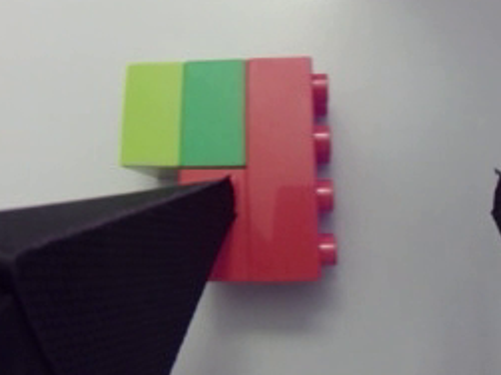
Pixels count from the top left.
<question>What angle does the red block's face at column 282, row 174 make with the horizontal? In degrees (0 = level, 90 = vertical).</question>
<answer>2 degrees</answer>
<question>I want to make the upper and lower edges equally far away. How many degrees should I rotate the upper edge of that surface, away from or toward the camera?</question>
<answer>turn it 5 degrees toward the camera</answer>
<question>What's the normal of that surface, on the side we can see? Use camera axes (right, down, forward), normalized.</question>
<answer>x=-0.12, y=-0.06, z=-0.99</answer>
